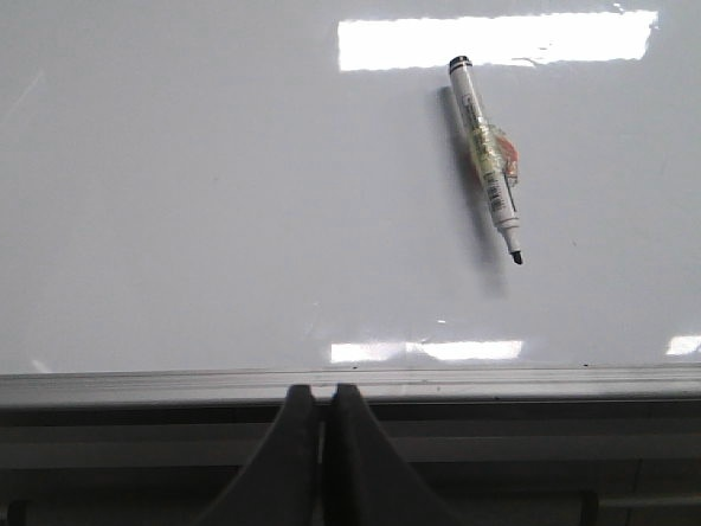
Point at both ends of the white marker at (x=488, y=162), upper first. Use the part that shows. (x=455, y=58) and (x=521, y=263)
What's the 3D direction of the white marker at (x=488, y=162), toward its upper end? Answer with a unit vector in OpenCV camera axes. (-0.24, -0.95, 0.21)
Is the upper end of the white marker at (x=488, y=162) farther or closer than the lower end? farther
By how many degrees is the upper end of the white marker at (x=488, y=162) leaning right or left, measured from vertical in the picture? 18° left
